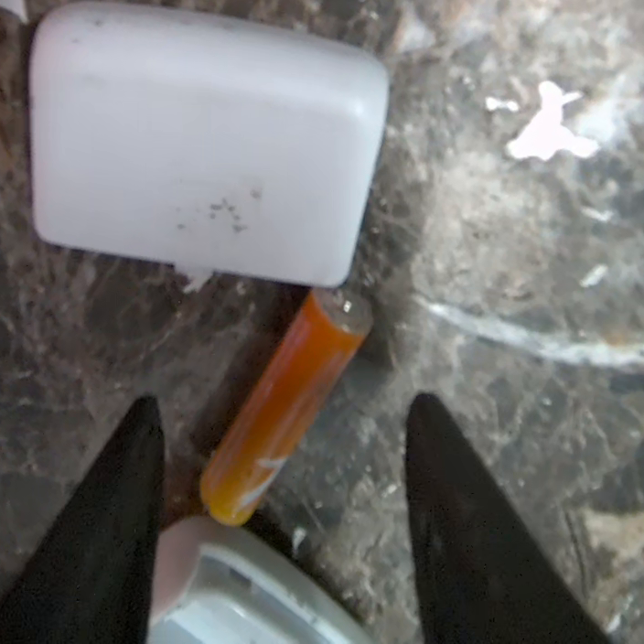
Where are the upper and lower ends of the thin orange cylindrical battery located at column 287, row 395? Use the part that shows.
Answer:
column 351, row 288 and column 213, row 517
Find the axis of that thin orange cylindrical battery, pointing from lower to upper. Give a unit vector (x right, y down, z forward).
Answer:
(0.46, -0.68, -0.57)
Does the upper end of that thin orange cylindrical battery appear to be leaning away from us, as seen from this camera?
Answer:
No
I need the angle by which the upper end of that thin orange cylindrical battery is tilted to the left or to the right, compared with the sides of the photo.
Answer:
Right by 31 deg
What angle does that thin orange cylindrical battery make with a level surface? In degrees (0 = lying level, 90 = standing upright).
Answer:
1 deg
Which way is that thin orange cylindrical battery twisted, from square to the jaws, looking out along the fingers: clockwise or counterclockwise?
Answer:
CW
